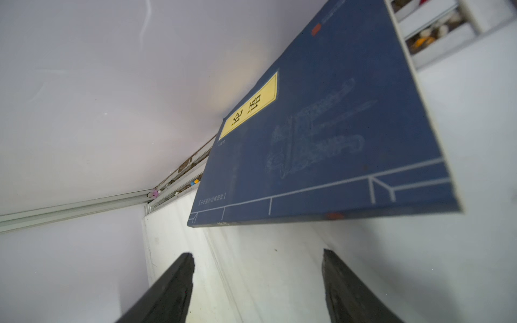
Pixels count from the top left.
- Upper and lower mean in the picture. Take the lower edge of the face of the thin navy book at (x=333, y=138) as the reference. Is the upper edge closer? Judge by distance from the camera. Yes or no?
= no
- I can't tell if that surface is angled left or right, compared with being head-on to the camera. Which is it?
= left
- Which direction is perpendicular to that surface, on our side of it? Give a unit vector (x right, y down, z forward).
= [-0.77, -0.36, -0.53]
